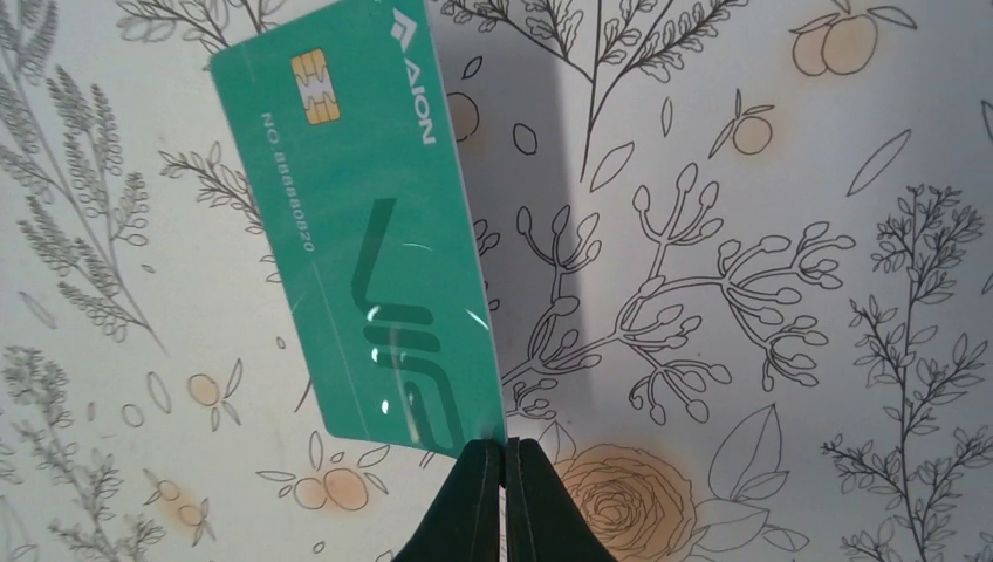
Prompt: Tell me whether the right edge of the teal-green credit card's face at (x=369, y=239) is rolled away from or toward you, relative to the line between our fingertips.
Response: toward

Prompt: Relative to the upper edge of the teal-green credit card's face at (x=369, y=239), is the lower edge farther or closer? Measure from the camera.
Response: farther

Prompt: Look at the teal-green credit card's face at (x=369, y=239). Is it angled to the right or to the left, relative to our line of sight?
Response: left

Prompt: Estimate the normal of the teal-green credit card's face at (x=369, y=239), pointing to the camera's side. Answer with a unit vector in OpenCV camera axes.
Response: [-0.37, 0.36, -0.86]

